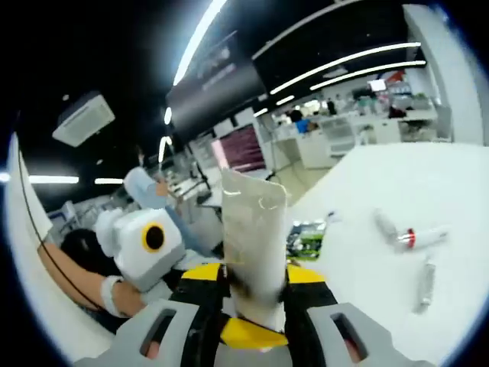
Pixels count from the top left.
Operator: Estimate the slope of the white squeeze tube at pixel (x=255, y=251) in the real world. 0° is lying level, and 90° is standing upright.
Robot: 65 degrees
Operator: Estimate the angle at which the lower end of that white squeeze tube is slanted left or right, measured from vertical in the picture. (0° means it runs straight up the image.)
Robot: right by 5 degrees
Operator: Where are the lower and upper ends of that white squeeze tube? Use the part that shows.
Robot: (x=263, y=333) and (x=248, y=167)
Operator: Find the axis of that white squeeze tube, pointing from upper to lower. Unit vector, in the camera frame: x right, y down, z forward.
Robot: [0.08, 1.00, -0.03]
